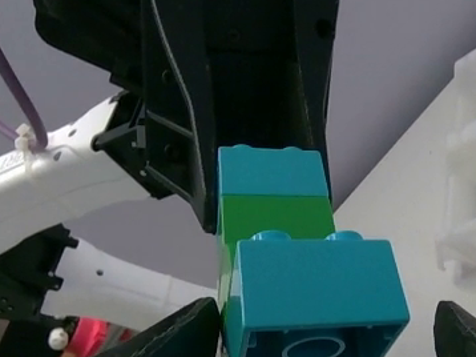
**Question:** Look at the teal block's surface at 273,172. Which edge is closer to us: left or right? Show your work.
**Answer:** Normal (right, down, forward): (0.08, -0.71, -0.70)
Result: Left

